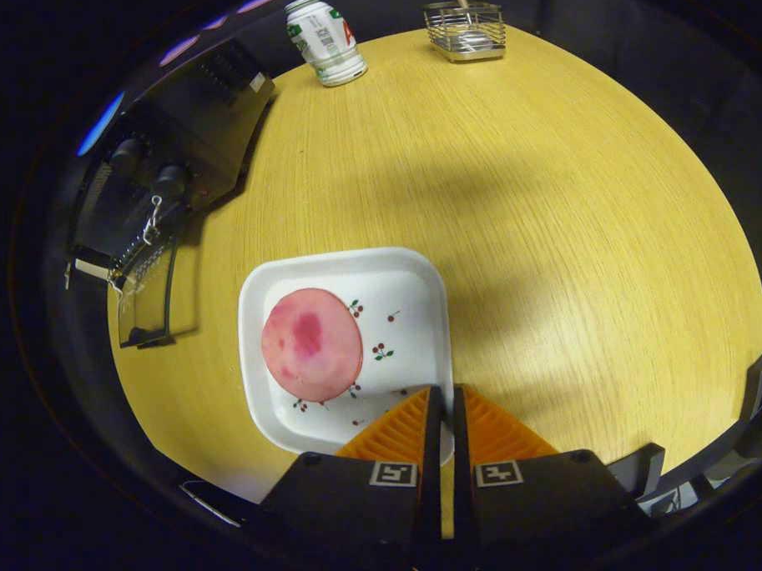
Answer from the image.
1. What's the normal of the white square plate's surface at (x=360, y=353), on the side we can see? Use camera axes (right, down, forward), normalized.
(-0.31, -0.16, -0.94)
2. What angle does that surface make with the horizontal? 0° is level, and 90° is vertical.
4 degrees
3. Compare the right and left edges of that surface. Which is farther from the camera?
left
